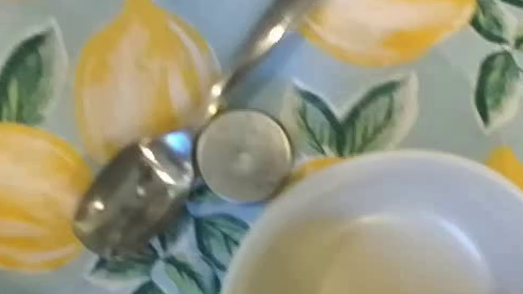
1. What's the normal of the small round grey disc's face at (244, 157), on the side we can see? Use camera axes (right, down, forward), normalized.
(0.00, 0.01, -1.00)
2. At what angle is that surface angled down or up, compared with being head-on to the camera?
Down by 1°.
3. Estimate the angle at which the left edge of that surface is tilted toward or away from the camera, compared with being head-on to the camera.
Away by 1°.
